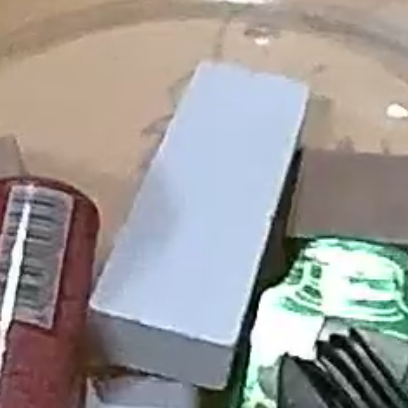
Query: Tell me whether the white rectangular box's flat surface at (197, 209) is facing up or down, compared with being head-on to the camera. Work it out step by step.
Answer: Normal (right, down, forward): [0.07, -0.71, -0.70]
Result: Up.
